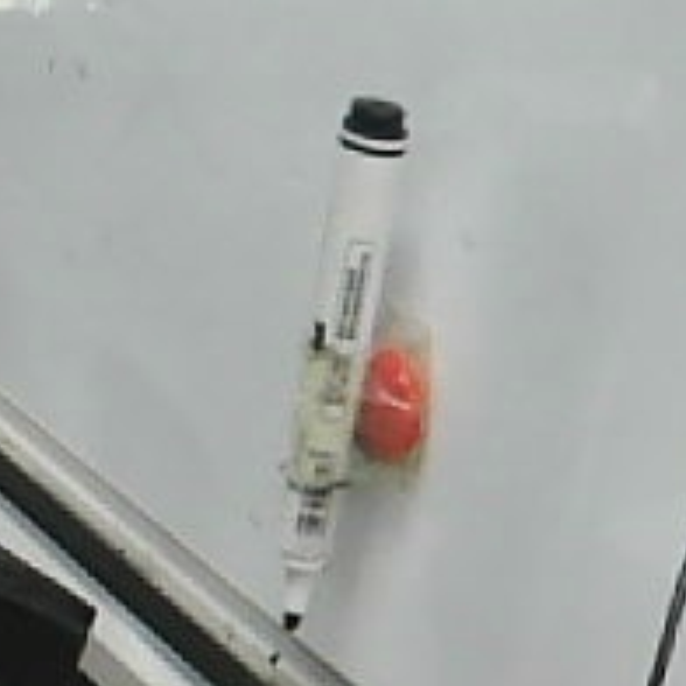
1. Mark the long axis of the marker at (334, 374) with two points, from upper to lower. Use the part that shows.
(380, 99) and (292, 629)
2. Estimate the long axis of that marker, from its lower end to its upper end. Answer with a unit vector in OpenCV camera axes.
(0.17, -0.94, -0.29)
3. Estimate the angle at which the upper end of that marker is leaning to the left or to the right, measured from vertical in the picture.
9 degrees right
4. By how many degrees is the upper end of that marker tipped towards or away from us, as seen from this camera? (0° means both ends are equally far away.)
18 degrees towards
